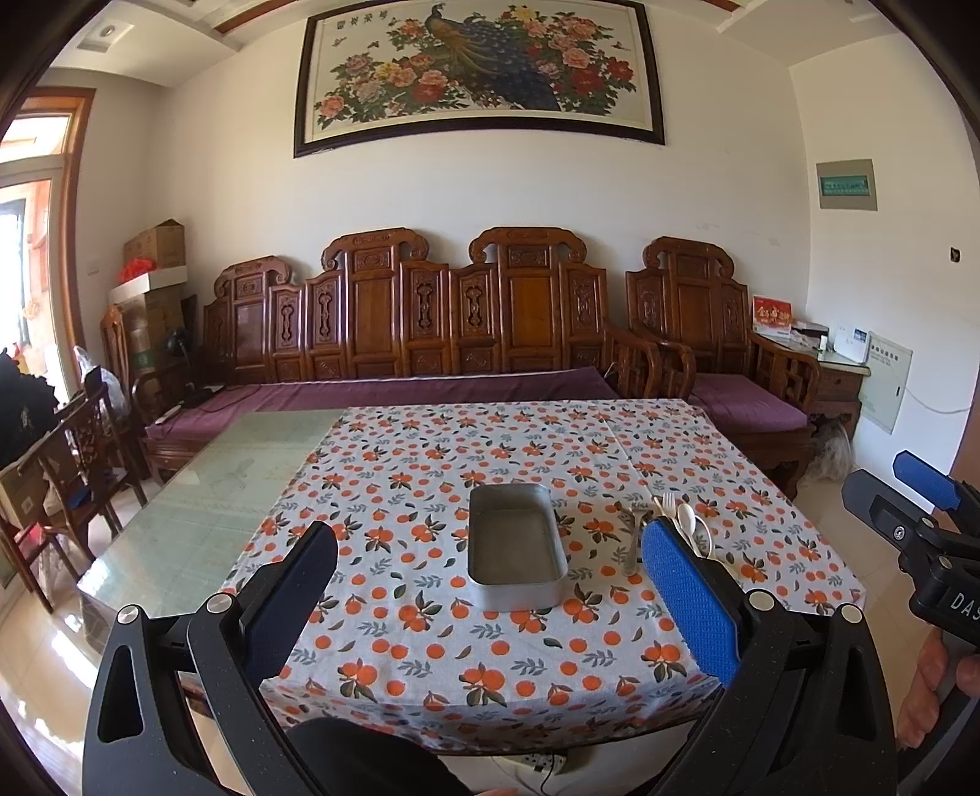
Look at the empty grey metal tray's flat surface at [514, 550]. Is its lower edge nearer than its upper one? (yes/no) yes
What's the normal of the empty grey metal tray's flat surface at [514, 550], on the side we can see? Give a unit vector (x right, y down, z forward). (-0.04, -0.93, -0.37)
